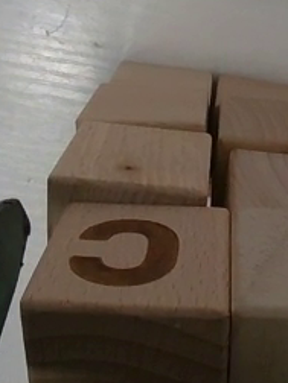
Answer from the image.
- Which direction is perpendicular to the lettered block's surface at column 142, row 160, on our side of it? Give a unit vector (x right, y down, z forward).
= (0.03, -0.86, -0.50)
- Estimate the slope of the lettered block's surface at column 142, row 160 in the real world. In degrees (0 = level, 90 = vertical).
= 88 deg
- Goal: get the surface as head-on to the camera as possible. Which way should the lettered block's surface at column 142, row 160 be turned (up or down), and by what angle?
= turn it 63 deg down
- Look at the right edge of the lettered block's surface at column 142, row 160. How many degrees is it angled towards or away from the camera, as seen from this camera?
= 4 deg away from the camera
